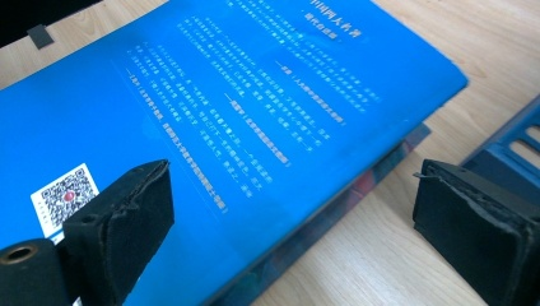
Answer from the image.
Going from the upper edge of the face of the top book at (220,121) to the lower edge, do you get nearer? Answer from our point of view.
Yes.
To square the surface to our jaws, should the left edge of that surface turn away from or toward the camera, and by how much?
Turn it toward the camera by 4°.
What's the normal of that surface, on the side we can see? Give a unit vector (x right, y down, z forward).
(-0.06, -0.42, -0.91)
